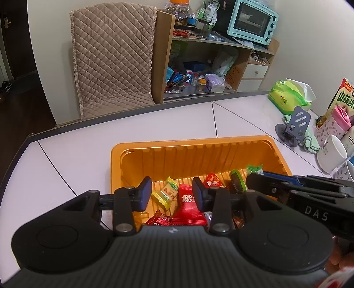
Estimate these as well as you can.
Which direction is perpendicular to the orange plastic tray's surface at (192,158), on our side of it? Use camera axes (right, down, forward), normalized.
(0.24, 0.59, -0.77)
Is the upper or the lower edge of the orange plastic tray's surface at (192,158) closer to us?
the upper edge
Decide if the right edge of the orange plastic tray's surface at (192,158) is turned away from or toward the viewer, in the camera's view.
away from the viewer
